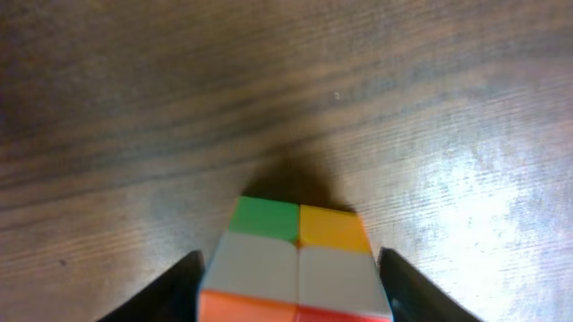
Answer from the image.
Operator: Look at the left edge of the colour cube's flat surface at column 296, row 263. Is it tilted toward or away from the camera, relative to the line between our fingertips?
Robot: toward
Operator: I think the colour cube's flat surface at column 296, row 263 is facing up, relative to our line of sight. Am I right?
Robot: yes
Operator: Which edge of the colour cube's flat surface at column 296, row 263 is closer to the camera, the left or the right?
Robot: left
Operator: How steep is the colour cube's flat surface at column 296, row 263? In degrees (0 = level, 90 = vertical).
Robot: 87 degrees
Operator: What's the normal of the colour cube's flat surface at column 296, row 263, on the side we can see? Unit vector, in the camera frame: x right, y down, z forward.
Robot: x=0.15, y=-0.94, z=-0.31
